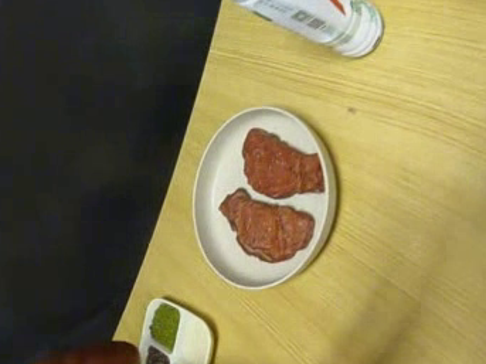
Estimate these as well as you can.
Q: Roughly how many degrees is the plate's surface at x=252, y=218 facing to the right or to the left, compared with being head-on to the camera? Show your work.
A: Normal (right, down, forward): [-0.73, -0.03, -0.68]
Result: 46° to the left.
